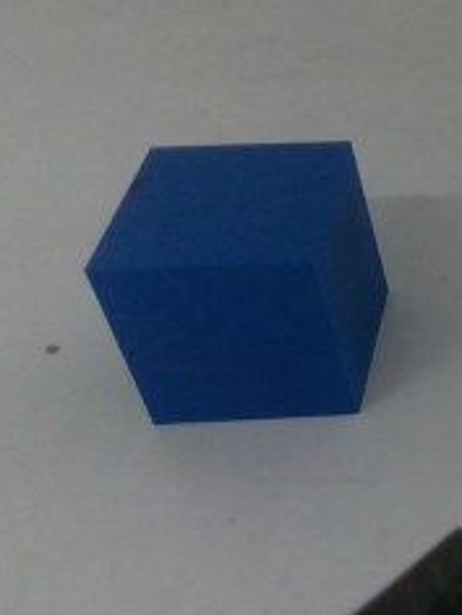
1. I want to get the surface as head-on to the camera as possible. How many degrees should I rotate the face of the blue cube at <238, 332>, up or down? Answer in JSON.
{"turn": "up", "degrees": 44}
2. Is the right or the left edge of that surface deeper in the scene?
left
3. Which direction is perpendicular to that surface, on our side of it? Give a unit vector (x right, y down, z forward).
[-0.20, 0.66, -0.72]
